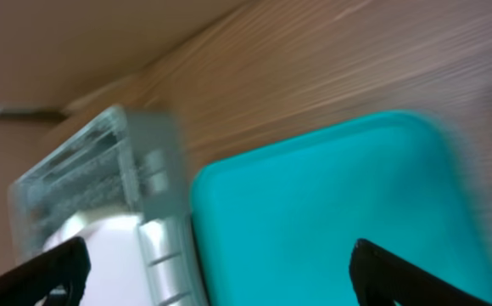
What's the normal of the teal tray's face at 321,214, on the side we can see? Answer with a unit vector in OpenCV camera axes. [-0.53, 0.03, -0.85]
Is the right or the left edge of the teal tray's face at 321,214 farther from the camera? left
